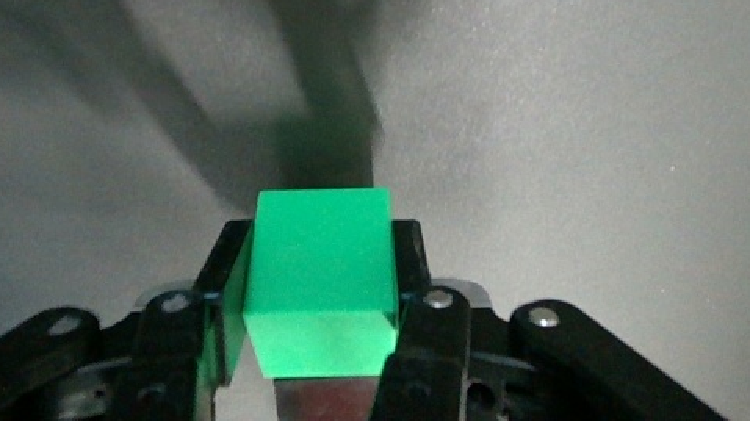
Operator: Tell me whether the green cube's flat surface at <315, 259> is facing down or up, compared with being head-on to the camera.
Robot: up
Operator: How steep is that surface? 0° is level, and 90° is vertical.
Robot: 90°
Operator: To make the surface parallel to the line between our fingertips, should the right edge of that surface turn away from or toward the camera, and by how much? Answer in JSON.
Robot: {"turn": "none", "degrees": 0}
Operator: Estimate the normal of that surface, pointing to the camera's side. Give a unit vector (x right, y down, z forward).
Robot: x=0.00, y=-0.60, z=-0.80
